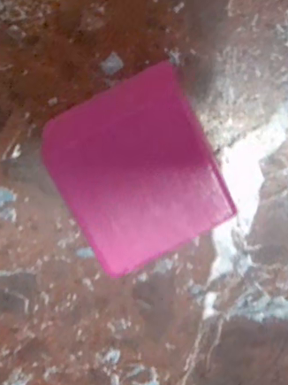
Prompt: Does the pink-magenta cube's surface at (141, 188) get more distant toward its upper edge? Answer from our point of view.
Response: No

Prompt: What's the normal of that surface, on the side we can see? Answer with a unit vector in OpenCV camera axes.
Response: x=0.10, y=0.50, z=-0.86

